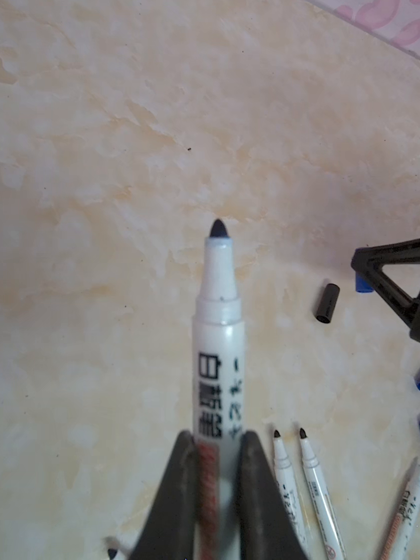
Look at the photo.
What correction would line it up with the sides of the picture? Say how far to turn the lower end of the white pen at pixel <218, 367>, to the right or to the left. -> 0°
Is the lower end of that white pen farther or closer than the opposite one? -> Farther
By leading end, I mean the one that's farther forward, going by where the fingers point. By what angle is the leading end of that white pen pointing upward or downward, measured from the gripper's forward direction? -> Up by 64°
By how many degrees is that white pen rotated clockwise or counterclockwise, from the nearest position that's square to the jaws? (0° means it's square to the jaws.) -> 0°
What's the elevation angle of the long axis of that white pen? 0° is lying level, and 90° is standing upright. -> 16°
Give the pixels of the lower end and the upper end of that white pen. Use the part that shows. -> <218, 559> and <217, 219>
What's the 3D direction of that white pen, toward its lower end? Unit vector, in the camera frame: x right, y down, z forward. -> (0.00, 1.00, 0.07)
